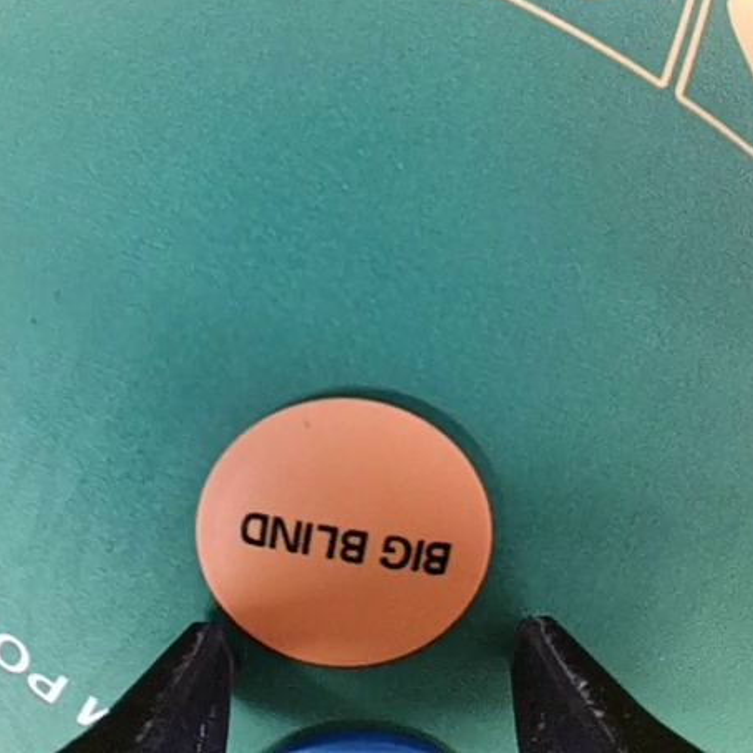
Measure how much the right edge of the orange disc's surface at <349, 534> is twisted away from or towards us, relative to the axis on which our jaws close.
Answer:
2 degrees away from us.
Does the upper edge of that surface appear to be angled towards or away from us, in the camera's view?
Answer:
Towards us.
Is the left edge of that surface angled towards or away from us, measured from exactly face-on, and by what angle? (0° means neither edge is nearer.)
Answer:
0 degrees.
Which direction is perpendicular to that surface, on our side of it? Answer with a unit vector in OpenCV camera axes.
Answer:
[0.05, 0.07, -1.00]
